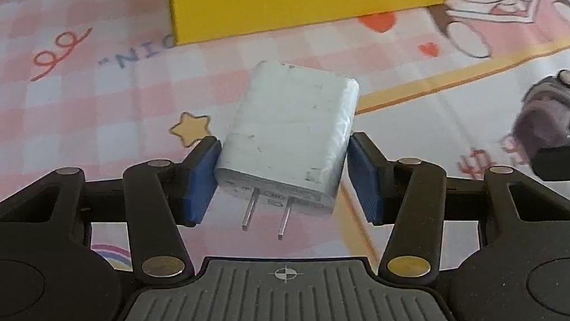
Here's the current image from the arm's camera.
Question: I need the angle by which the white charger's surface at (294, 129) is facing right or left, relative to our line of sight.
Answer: left by 1°

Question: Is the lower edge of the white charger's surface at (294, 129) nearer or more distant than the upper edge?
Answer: nearer

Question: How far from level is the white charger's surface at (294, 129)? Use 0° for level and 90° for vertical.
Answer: 7°

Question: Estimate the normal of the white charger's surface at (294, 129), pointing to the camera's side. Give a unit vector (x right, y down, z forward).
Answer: x=-0.03, y=-0.46, z=-0.89

